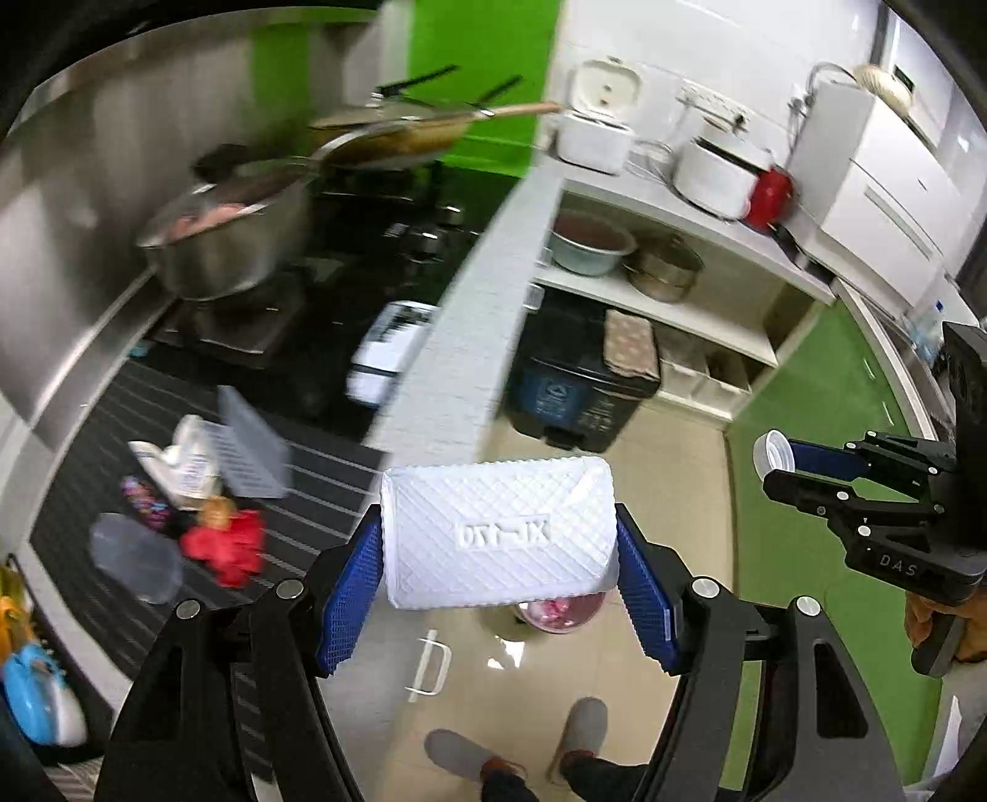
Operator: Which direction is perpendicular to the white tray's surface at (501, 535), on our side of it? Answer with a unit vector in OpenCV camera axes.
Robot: [0.04, -0.33, -0.94]
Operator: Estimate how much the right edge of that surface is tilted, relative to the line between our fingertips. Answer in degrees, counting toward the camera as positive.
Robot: -2
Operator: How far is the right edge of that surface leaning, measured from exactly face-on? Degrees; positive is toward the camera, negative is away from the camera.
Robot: -3
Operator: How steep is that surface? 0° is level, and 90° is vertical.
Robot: 19 degrees
